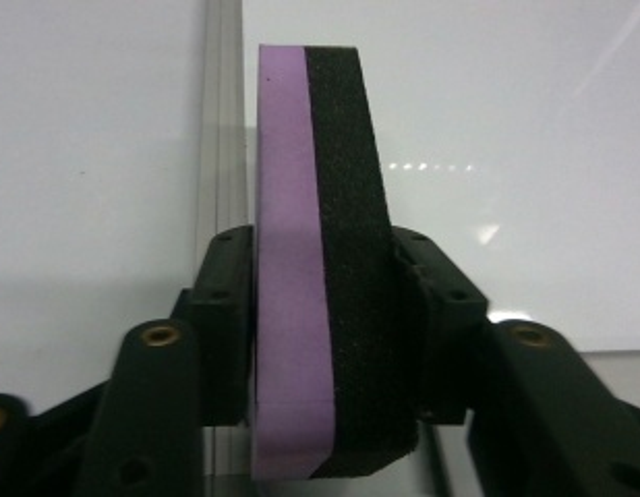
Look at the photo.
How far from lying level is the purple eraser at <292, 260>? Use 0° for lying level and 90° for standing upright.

6°.

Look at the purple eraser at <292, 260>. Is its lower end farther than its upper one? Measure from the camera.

Nope.

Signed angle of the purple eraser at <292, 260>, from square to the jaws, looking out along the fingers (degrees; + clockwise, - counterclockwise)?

0

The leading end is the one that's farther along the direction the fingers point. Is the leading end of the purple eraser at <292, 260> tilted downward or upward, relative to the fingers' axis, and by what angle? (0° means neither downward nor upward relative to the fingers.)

46° up.

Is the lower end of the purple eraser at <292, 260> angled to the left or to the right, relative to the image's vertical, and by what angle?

1° right.

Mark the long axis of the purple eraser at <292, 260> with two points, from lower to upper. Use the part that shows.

<294, 479> and <289, 45>

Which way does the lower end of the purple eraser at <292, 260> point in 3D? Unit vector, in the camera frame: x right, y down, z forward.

[0.04, 0.90, -0.44]

